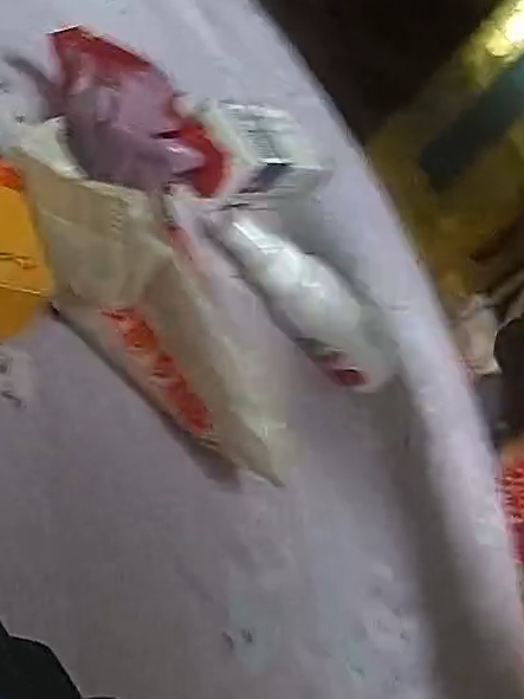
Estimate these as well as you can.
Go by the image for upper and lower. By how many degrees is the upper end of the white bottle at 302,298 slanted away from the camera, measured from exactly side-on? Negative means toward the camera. -21
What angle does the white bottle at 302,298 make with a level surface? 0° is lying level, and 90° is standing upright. 1 deg
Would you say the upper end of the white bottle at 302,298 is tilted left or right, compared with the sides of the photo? left
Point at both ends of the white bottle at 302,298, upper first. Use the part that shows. 224,208 and 373,394
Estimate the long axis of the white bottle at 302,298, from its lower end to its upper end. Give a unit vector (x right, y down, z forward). (-0.63, -0.68, -0.36)
